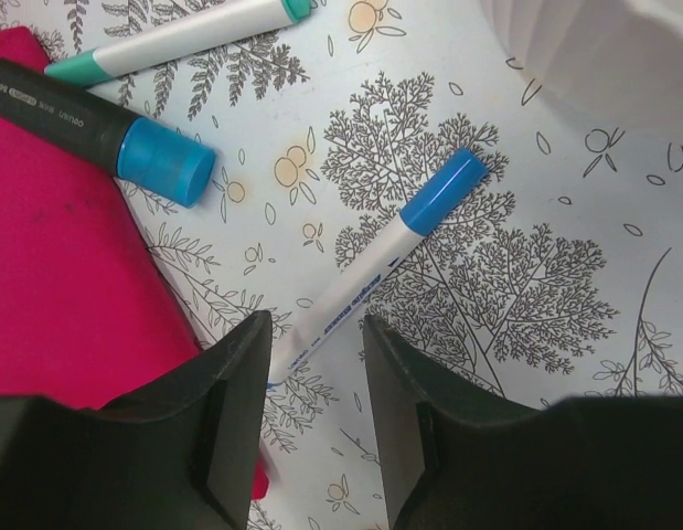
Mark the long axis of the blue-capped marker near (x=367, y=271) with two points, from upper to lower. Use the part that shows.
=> (x=476, y=157) and (x=263, y=380)
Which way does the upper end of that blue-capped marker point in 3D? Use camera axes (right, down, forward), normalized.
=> x=0.59, y=-0.66, z=-0.47
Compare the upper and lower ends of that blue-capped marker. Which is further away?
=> lower
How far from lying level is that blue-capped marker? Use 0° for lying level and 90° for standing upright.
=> 7°
